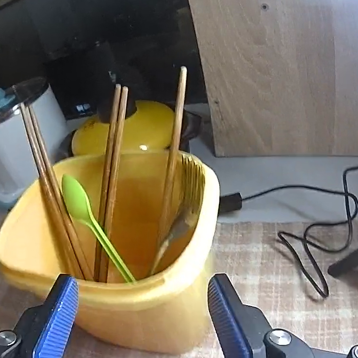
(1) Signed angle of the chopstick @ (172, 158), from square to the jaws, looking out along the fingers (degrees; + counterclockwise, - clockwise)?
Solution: -6
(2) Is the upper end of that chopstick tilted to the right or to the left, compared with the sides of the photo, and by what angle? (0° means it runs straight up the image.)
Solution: 8 degrees right
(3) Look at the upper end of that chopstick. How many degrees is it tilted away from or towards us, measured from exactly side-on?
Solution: 16 degrees towards
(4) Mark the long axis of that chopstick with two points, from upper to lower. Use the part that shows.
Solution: (184, 66) and (159, 250)
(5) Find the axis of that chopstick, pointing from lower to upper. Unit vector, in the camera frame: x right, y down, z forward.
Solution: (0.14, -0.94, -0.31)
